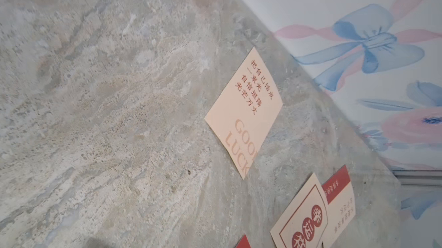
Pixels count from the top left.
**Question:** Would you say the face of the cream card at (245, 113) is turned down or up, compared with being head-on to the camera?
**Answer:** Up

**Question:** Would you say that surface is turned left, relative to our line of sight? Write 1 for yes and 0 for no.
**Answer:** 0

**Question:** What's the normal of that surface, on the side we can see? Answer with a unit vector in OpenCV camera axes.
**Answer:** (0.79, -0.14, -0.60)

